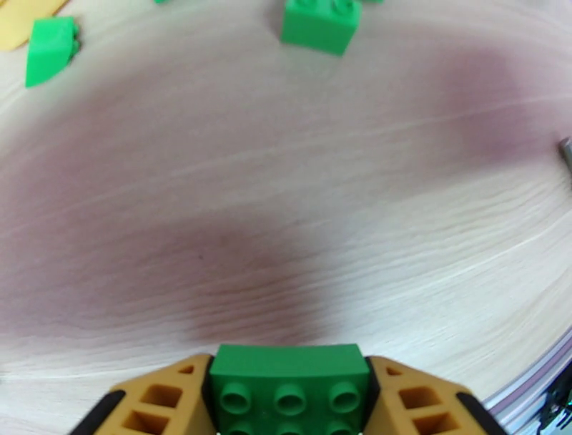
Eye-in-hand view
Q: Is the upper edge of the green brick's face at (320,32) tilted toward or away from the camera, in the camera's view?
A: toward
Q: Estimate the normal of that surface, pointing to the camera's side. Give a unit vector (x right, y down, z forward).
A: x=-0.19, y=0.98, z=-0.01
